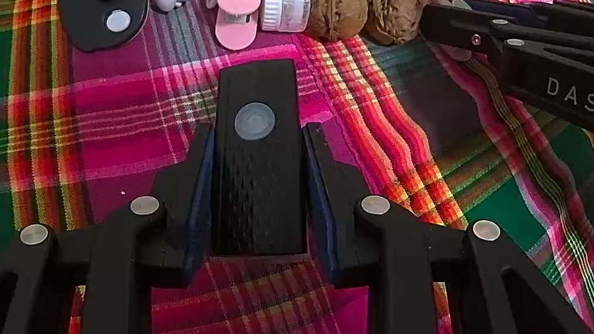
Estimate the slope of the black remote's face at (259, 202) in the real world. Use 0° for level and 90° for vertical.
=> 19°
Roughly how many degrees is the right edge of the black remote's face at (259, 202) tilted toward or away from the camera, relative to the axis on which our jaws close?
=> toward the camera by 8°
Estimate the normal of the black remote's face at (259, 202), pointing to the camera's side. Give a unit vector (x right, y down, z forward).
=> x=-0.02, y=-0.15, z=-0.99
